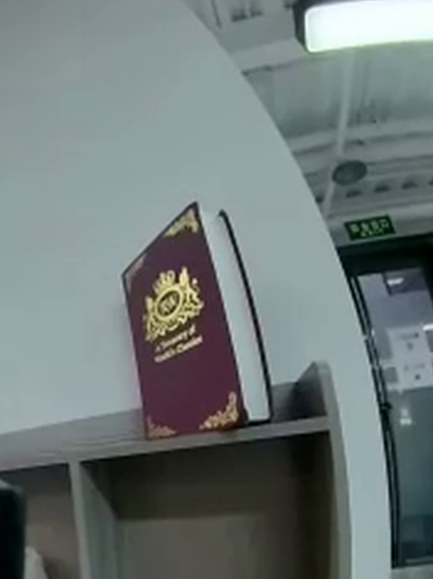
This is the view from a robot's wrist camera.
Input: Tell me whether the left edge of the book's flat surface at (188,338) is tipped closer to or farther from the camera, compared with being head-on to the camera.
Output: farther
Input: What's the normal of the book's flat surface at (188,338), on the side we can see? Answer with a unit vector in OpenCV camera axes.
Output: [-0.71, -0.14, -0.69]
